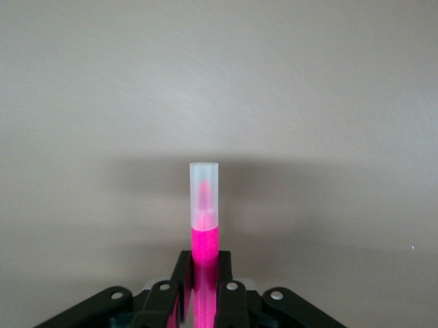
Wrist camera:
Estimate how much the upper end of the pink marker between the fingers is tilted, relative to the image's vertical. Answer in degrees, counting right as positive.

0

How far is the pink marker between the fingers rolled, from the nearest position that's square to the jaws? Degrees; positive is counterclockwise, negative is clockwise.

-1

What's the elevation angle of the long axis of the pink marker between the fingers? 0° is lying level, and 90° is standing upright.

5°

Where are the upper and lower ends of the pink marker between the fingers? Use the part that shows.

(204,162) and (204,327)

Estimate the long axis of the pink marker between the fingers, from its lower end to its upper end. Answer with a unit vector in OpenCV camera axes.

[0.00, -1.00, -0.02]

